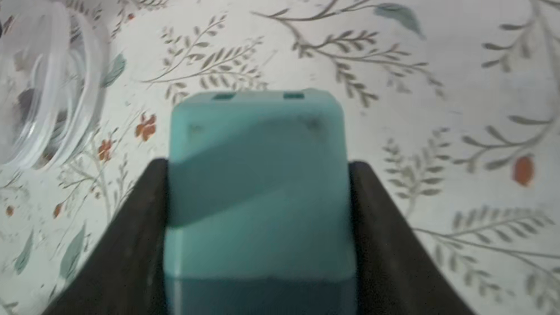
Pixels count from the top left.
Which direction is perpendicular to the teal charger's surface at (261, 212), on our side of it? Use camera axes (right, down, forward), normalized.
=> x=0.08, y=0.17, z=-0.98
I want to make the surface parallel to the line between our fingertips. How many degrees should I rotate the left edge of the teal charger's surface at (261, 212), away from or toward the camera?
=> Turn it 2 deg away from the camera.
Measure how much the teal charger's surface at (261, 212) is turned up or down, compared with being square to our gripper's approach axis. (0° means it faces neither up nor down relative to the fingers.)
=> 42 deg up.
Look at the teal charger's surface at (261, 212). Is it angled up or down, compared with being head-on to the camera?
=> Down.
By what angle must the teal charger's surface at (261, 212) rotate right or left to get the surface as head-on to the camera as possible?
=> Turn it 2 deg left.
